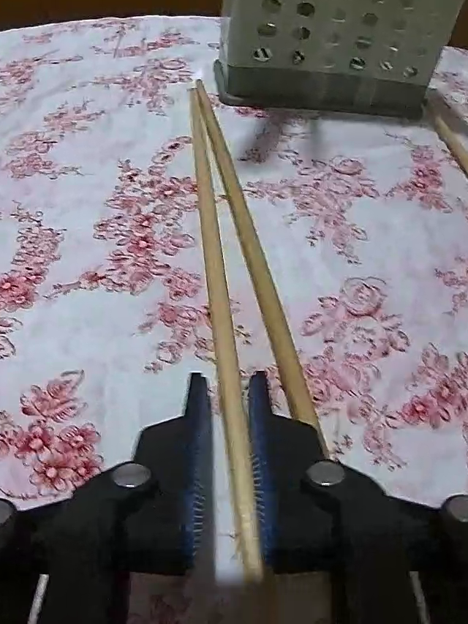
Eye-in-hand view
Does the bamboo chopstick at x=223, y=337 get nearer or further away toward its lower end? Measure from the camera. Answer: Nearer.
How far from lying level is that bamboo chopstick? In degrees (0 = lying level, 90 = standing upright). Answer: 1 degree.
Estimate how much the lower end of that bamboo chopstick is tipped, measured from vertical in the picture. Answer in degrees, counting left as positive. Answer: -7
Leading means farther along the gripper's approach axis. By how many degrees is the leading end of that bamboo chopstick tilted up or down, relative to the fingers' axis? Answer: 36 degrees up.
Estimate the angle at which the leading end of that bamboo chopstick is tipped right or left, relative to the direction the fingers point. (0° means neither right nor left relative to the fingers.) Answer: 8 degrees left.
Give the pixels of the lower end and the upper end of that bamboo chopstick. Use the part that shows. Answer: x=256, y=581 and x=192, y=89
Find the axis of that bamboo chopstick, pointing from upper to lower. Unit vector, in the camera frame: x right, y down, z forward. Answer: x=0.12, y=0.82, z=-0.56
